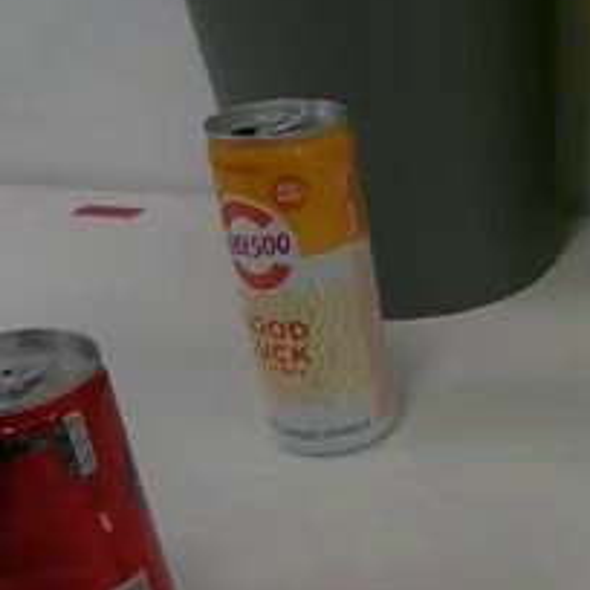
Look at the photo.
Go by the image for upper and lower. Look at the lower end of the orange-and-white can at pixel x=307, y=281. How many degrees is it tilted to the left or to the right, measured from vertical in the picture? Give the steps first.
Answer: Ends: lower x=335, y=453; upper x=278, y=99
Result: Right by 9°.
